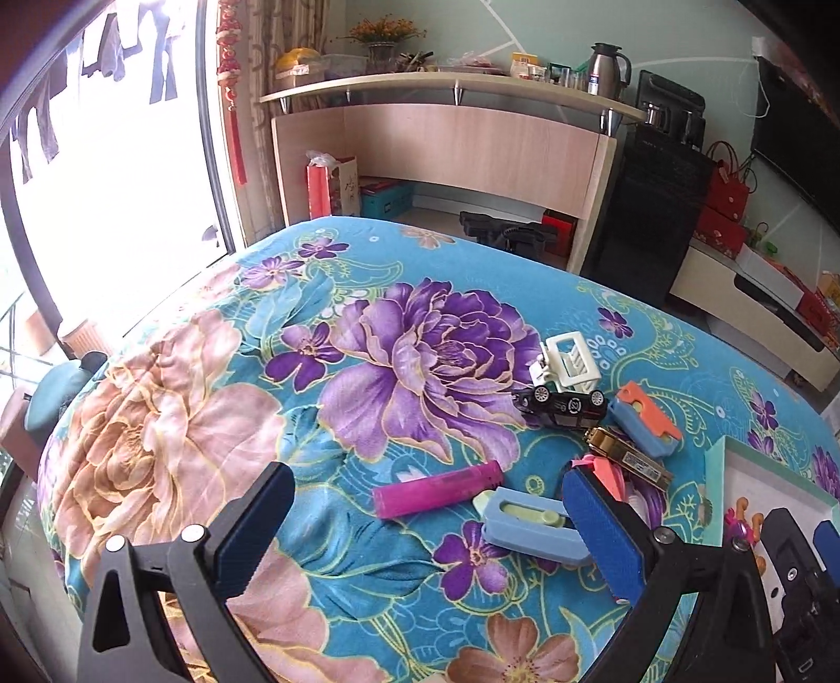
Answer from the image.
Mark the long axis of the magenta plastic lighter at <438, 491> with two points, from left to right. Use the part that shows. <374, 507> and <502, 472>
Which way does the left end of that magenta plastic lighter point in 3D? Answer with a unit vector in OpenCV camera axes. [-0.96, 0.18, -0.19]
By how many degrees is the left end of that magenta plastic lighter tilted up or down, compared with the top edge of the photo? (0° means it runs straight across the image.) Down by 15°
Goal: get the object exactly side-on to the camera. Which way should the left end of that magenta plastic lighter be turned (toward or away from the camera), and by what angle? Turn it away from the camera by 9°
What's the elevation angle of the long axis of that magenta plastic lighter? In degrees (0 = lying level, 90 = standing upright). 2°
